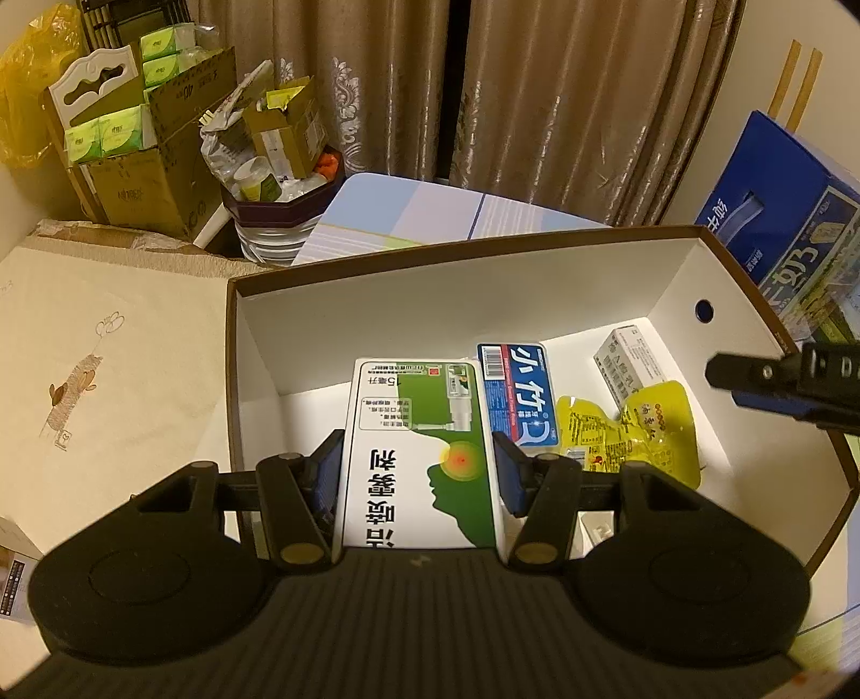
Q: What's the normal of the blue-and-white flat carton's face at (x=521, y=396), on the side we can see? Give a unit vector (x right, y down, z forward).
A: (0.08, -0.54, -0.83)
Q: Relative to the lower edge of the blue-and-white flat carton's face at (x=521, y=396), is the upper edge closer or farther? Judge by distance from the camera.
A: Farther.
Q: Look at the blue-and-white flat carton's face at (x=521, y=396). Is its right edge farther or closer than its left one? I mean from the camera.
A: Farther.
